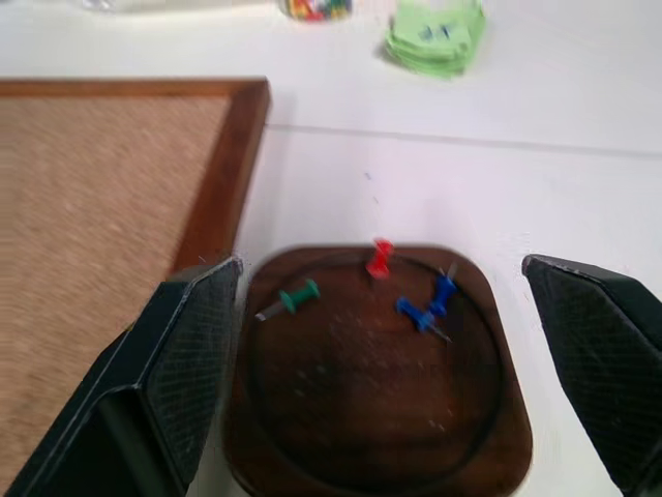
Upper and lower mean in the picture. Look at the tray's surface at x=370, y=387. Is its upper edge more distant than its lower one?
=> Yep
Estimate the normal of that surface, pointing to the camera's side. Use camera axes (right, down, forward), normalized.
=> (0.03, -0.60, -0.80)
